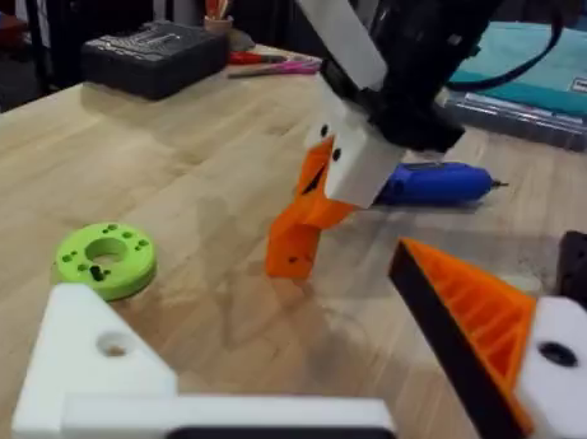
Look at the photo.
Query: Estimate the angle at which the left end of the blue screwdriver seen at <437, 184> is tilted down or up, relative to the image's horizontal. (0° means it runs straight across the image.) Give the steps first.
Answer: Ends: left <376, 184>; right <506, 184>
Result: 0 deg
